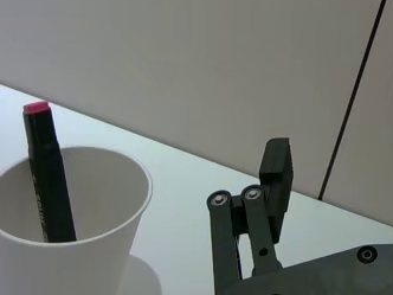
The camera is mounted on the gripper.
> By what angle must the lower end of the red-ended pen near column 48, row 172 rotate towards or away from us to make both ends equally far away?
turn it towards us by 15°
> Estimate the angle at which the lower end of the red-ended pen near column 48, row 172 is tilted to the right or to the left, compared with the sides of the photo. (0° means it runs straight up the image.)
to the right by 11°
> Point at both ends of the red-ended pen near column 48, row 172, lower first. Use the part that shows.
column 62, row 245 and column 34, row 103
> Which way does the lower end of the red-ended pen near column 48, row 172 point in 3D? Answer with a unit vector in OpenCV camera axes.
(0.20, 0.94, 0.28)
